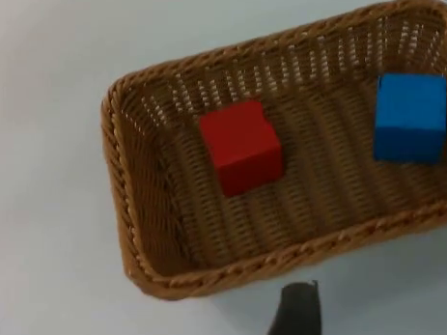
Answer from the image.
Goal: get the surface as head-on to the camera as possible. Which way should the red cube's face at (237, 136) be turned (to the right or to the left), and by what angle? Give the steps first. Normal (right, down, forward): x=-0.14, y=-0.49, z=-0.86
Result: turn it 8 deg right
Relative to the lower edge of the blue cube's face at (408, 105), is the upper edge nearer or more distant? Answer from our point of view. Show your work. Normal (right, down, forward): x=-0.17, y=-0.48, z=-0.86
Result: more distant
